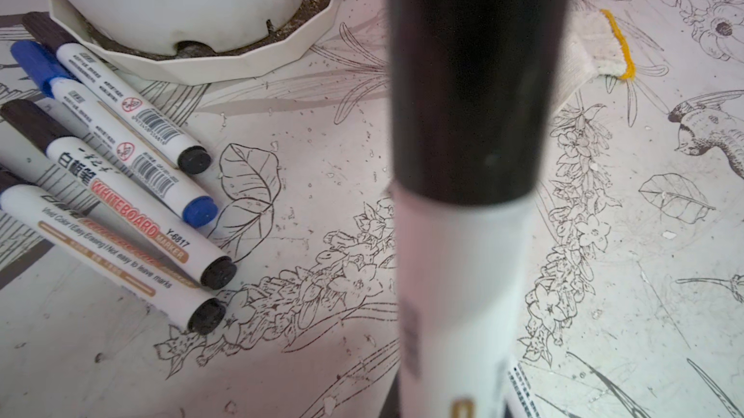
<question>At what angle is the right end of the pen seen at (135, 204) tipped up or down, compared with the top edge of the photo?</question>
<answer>40 deg down</answer>
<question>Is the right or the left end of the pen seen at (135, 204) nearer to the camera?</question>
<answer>Right</answer>
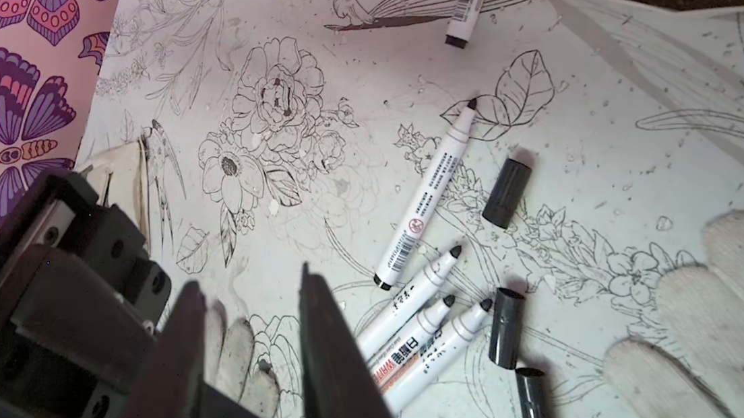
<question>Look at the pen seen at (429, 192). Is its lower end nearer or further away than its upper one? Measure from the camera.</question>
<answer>Further away</answer>
